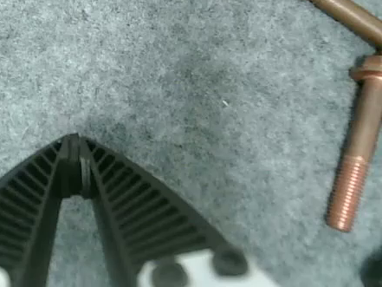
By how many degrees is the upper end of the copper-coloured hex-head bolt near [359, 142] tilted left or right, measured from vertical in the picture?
Right by 13°.
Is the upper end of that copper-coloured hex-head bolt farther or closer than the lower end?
Farther.
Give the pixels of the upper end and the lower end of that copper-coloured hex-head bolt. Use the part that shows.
[379, 55] and [339, 230]
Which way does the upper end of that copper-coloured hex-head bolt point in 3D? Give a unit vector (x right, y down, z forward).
(0.32, -0.93, 0.16)
